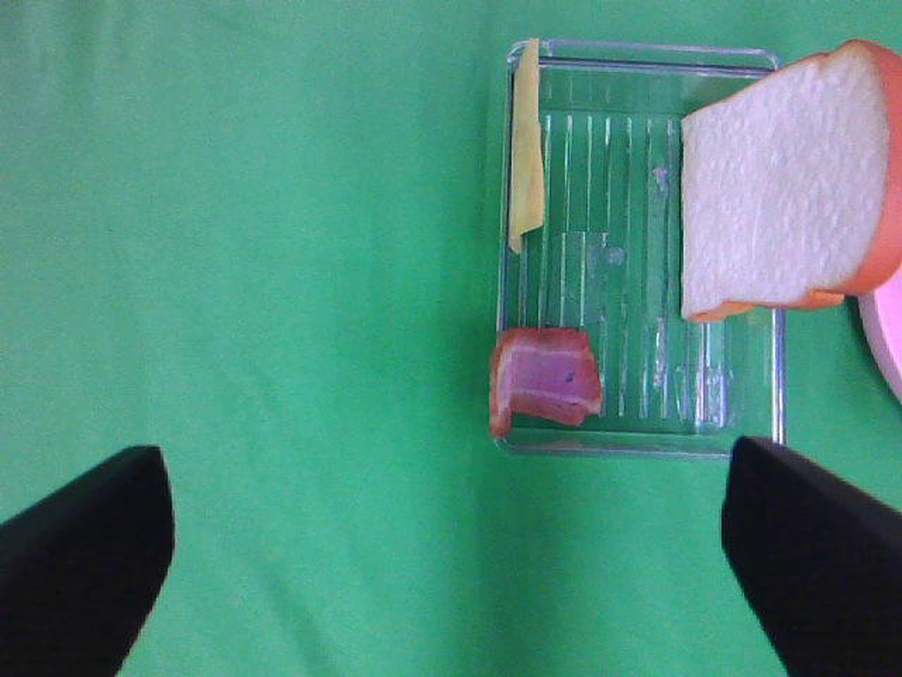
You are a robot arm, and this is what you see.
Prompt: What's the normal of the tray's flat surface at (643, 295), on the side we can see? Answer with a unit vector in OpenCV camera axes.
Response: (0.05, -0.05, -1.00)

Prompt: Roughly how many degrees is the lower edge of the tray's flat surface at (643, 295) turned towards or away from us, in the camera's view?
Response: 6 deg towards

